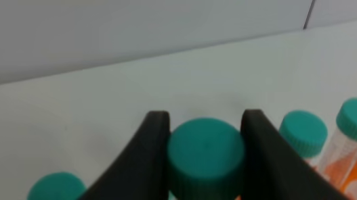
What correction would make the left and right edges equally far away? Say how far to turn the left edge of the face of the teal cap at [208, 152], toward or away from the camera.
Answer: Turn it 4 deg away from the camera
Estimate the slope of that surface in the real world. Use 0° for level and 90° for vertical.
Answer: 6 deg
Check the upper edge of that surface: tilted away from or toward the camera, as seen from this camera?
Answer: Away
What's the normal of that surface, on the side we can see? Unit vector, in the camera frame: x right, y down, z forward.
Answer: x=0.00, y=-0.77, z=-0.64
